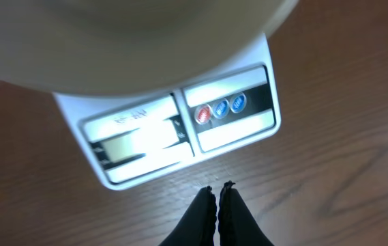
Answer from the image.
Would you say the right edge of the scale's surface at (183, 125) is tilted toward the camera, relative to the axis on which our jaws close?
no

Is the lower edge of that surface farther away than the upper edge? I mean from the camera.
yes

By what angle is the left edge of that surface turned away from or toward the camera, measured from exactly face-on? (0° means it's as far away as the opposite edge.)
toward the camera by 6°

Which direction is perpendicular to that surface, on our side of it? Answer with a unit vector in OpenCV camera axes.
(0.14, 0.29, -0.95)

